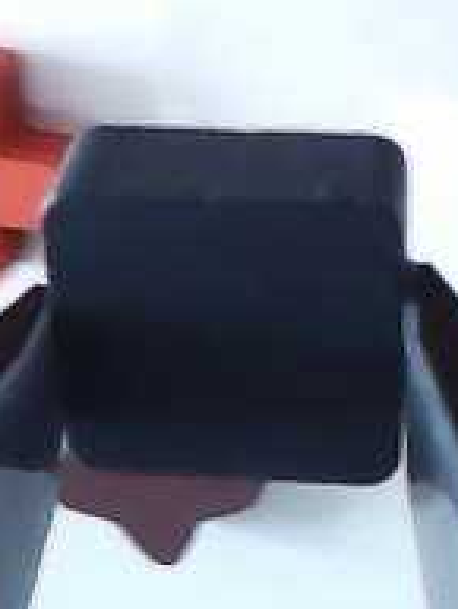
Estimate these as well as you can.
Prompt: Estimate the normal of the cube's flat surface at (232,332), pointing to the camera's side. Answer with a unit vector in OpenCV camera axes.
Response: x=-0.17, y=0.55, z=-0.82

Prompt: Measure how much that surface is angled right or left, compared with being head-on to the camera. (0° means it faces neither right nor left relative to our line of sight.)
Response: 12 deg left

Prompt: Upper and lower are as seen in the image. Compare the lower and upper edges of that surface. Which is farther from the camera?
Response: lower

